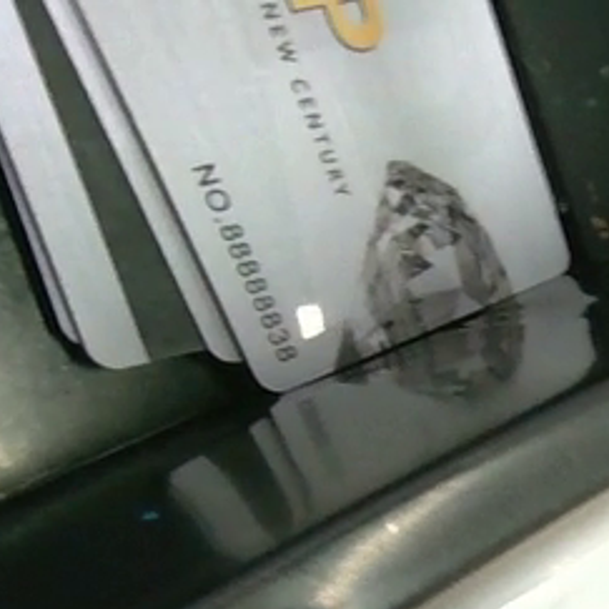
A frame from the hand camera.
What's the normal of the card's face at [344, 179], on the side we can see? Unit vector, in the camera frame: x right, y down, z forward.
(0.36, -0.10, -0.93)
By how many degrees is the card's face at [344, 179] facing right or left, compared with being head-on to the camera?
Right by 24 deg
